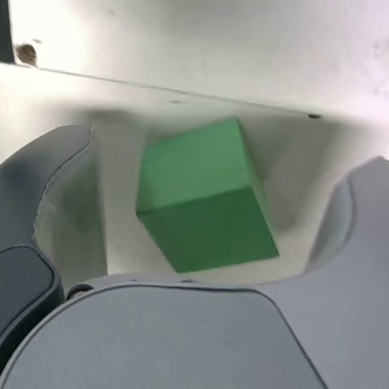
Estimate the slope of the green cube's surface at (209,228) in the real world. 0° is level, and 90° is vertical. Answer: 3°
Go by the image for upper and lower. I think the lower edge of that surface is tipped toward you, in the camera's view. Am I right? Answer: no
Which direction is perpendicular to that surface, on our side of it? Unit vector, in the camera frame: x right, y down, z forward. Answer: x=0.03, y=0.67, z=-0.74
